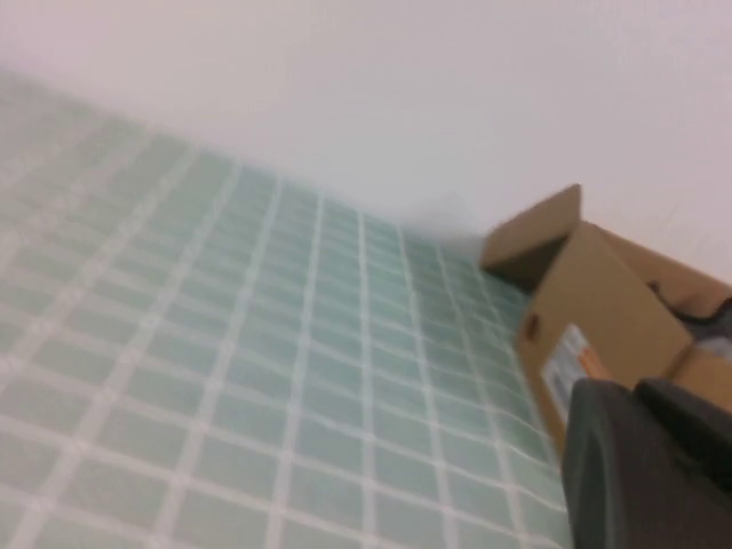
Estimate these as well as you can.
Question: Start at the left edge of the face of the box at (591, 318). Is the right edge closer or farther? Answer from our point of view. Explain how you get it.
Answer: Normal (right, down, forward): x=-0.93, y=-0.31, z=-0.18
Result: Closer.

